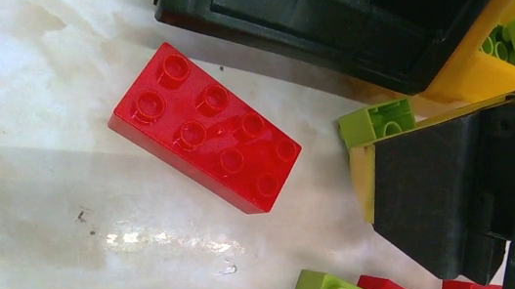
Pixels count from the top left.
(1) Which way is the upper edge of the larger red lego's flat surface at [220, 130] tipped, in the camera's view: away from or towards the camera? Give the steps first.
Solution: Normal (right, down, forward): x=0.42, y=-0.17, z=-0.89
Result: away from the camera
